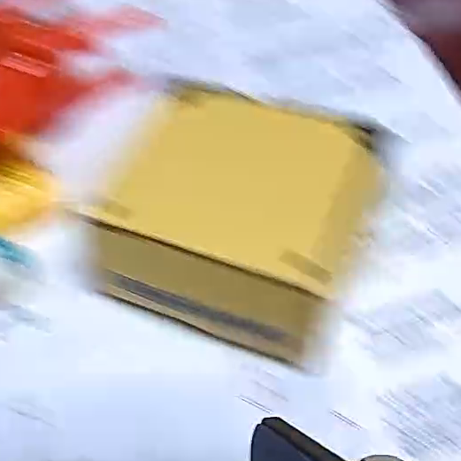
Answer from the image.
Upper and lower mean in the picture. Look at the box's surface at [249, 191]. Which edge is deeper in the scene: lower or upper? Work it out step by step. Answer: Normal (right, down, forward): [-0.05, -0.64, -0.77]
Result: the upper edge
